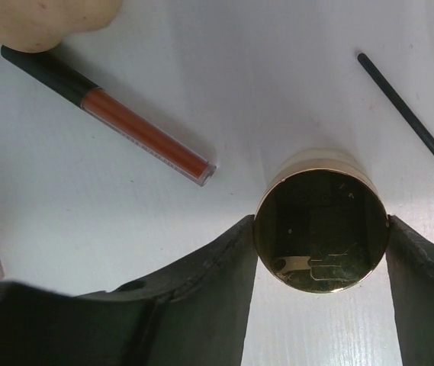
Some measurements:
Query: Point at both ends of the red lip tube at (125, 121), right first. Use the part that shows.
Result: (209, 179) and (7, 41)
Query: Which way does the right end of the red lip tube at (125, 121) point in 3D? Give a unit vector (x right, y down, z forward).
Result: (0.81, 0.58, -0.07)
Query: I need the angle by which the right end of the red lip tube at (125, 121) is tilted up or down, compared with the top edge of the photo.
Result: 34 degrees down
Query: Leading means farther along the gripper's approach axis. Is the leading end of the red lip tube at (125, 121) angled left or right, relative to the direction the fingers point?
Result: Left
